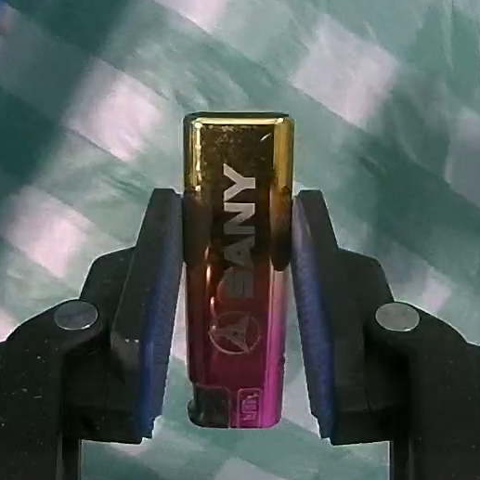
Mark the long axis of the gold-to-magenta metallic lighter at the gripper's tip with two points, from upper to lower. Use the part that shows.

(244, 112) and (236, 429)

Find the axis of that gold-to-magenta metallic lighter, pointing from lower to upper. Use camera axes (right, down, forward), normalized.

[0.02, -0.96, -0.26]

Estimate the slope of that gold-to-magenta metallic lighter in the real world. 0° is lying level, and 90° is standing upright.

1°.

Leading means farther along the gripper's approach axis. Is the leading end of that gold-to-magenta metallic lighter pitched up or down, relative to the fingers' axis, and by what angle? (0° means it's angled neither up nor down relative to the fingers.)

73° up.

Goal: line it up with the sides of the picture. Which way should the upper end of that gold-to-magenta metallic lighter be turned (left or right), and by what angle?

Turn it 1° left.

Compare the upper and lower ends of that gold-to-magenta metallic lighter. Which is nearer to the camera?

The upper end.

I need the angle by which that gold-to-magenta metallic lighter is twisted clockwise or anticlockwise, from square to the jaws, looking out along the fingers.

1° clockwise.

